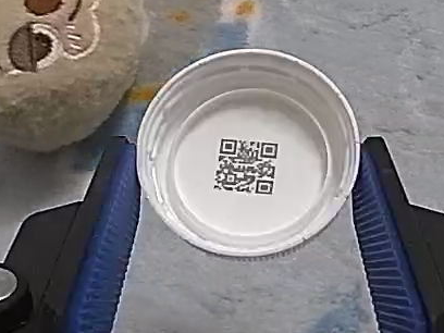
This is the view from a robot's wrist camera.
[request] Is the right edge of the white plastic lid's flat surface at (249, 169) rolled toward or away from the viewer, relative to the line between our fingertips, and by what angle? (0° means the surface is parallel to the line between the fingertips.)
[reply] 2 deg toward
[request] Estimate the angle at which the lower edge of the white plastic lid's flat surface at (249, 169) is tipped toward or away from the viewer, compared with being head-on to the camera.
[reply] 14 deg toward
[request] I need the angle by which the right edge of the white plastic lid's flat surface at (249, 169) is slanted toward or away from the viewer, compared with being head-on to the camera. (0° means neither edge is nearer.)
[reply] 2 deg toward
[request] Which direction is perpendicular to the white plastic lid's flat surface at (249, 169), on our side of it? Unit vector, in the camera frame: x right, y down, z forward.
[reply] [-0.07, -0.25, -0.96]
